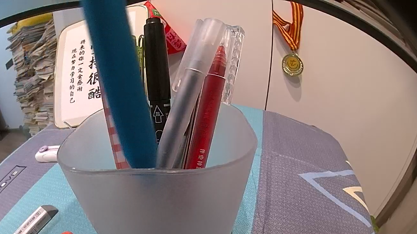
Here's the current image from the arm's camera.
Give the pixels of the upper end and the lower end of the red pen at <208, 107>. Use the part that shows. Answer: <222, 46> and <193, 170>
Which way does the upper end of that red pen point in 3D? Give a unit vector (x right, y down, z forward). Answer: (0.24, -0.97, 0.02)
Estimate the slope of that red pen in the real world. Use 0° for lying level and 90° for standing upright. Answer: 65 degrees.
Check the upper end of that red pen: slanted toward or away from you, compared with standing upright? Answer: Away from me.
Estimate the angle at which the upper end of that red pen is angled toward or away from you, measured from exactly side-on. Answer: 5 degrees away from me.
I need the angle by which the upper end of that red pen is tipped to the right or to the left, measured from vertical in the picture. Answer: 13 degrees to the right.
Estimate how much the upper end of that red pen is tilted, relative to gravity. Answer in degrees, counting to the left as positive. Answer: -11
